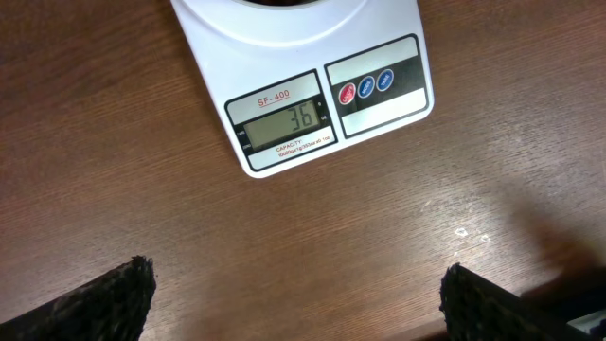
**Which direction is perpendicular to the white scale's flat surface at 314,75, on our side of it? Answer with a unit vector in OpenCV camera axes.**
(0.14, 0.35, -0.93)

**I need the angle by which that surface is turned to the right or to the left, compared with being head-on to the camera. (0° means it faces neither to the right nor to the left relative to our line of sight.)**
to the right by 10°

